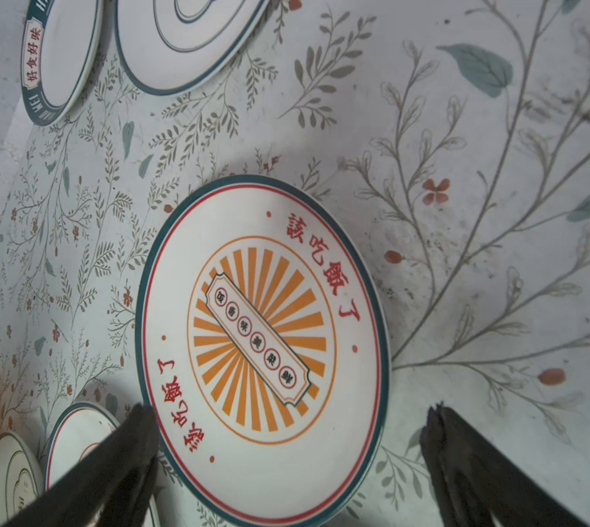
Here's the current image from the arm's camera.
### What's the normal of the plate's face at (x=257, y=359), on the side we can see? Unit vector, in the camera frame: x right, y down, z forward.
x=-0.53, y=-0.01, z=-0.85

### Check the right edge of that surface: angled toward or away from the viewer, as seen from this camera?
Toward the viewer

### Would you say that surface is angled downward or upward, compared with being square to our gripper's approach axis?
Upward

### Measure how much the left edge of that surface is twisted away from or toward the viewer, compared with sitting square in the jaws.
32° away from the viewer

